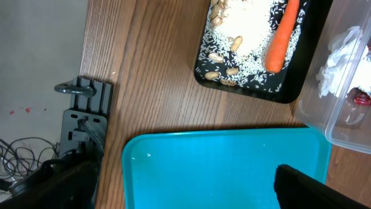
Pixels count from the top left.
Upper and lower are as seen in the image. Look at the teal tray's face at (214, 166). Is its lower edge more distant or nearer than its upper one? more distant
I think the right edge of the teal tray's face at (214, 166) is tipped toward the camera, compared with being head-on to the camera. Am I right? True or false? false
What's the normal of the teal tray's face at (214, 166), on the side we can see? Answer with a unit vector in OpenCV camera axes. x=0.09, y=0.23, z=-0.97
